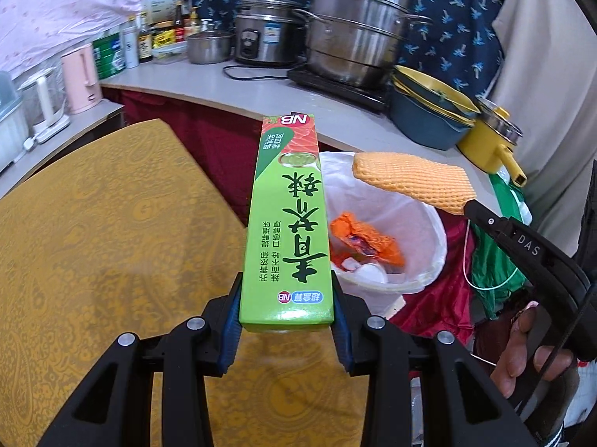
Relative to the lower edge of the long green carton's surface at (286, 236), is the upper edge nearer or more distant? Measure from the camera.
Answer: more distant
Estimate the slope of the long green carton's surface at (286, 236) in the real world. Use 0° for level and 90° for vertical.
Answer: 8 degrees
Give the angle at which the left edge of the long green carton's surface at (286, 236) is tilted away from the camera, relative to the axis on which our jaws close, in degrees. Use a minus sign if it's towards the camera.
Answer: 3
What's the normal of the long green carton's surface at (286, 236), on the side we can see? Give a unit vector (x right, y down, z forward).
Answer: x=0.01, y=-0.56, z=-0.83
